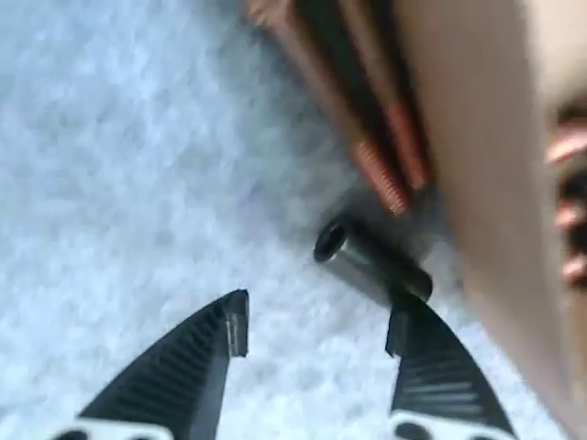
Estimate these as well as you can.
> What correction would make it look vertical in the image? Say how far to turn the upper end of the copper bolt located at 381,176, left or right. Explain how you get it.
Ends: upper 359,140; lower 403,212
Result: Turn it right by 31 deg.
